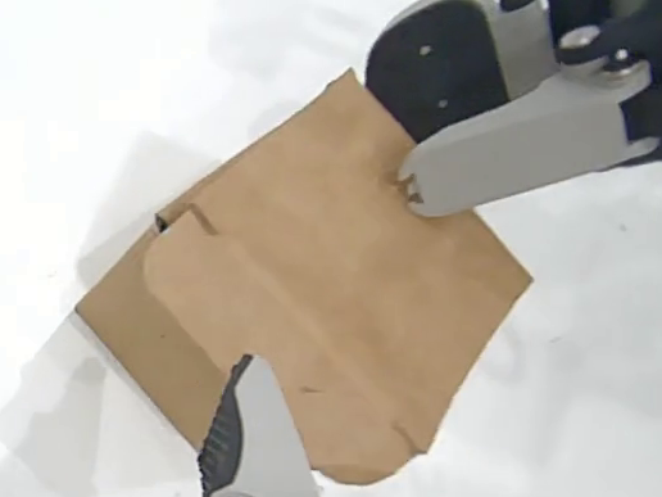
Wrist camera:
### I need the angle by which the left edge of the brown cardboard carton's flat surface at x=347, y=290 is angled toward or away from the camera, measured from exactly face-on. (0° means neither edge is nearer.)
41 degrees toward the camera

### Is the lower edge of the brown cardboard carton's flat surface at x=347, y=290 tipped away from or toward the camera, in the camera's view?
Toward the camera

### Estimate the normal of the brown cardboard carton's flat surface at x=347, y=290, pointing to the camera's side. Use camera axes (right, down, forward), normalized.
x=0.61, y=-0.32, z=-0.73

